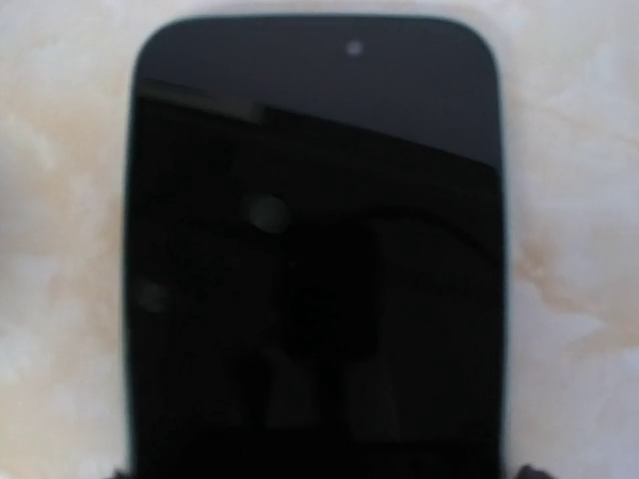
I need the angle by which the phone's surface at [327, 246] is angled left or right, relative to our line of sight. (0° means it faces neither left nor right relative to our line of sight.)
right by 1 degree
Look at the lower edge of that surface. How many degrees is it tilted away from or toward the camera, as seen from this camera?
toward by 2 degrees
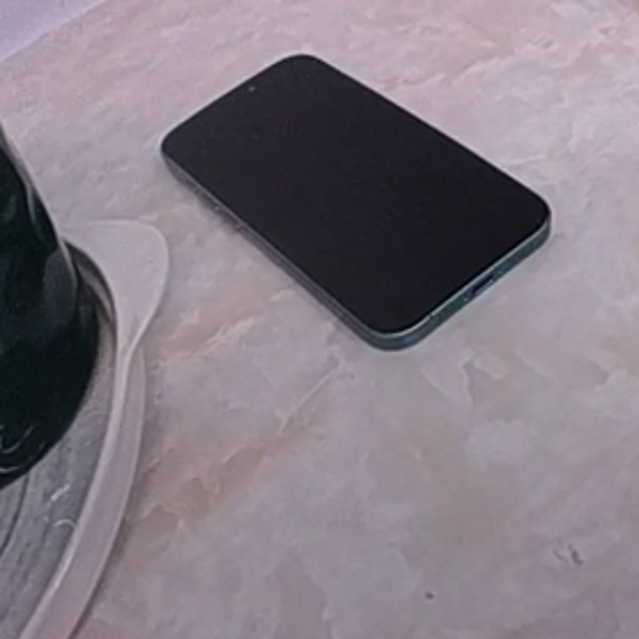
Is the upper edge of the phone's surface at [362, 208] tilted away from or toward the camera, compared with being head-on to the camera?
away
